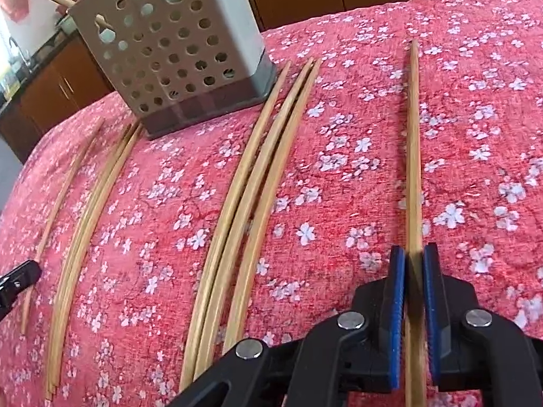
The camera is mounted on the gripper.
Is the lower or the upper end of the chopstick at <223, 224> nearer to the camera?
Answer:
lower
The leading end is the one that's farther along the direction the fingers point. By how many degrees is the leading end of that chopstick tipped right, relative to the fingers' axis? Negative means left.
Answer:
0
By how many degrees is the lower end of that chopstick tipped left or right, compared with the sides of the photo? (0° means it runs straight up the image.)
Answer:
18° left
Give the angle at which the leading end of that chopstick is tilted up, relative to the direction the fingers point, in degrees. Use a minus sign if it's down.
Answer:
36
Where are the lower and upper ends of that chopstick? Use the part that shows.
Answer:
<186, 393> and <291, 63>
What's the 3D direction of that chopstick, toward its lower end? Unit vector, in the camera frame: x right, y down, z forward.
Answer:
[-0.25, 0.83, -0.50]
